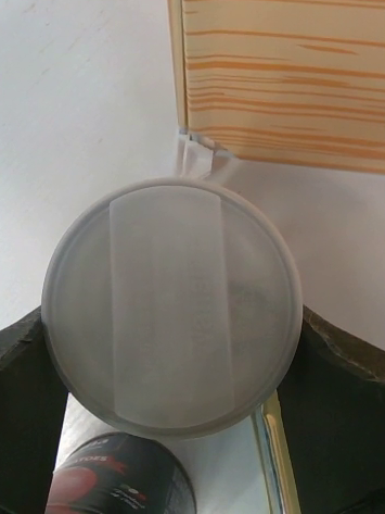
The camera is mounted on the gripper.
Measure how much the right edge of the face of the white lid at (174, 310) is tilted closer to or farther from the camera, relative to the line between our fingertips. 2° closer to the camera
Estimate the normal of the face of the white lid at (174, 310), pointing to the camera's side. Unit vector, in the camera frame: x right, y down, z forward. x=0.02, y=-0.10, z=-1.00
